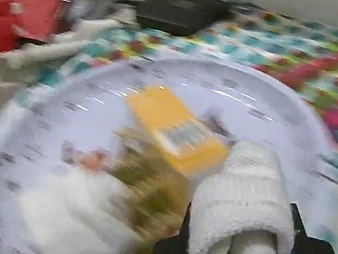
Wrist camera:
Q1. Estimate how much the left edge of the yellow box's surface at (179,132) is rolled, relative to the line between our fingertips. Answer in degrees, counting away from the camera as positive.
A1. 0

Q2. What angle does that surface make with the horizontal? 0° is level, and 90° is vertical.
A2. 0 deg

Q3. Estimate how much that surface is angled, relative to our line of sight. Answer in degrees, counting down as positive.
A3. -50

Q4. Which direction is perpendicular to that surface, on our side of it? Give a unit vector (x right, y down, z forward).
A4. [-0.13, -0.77, -0.62]

